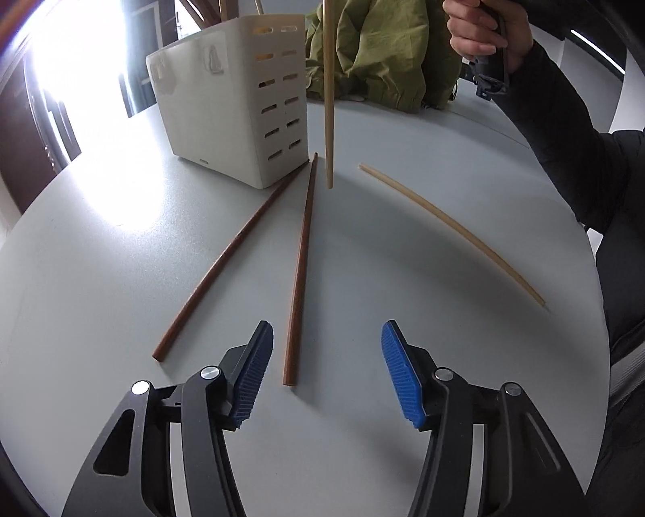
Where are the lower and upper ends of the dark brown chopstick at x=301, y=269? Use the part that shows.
x=290, y=385 and x=316, y=152
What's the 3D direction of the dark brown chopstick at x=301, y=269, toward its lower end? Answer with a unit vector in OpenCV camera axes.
(-0.04, 0.78, -0.62)
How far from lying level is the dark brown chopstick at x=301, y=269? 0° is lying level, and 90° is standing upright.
0 degrees.
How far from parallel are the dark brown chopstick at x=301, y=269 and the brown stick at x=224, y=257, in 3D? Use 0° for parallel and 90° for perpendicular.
20 degrees.
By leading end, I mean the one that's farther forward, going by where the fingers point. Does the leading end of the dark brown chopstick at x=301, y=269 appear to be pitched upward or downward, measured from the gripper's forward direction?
Up.
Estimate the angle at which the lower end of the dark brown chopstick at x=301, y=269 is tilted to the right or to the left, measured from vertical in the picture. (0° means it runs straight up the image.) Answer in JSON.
{"direction": "left", "degrees": 6}
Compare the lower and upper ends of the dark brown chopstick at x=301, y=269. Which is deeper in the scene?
Upper.
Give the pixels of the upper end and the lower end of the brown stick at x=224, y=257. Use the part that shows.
x=305, y=162 and x=157, y=360
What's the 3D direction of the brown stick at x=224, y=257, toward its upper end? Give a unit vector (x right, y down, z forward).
(0.37, -0.73, 0.58)
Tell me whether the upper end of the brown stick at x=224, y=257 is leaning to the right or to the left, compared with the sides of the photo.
Right.
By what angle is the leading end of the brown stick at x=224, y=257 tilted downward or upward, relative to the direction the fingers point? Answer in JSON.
{"direction": "up", "degrees": 38}
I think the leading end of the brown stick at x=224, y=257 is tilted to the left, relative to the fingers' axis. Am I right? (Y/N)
N
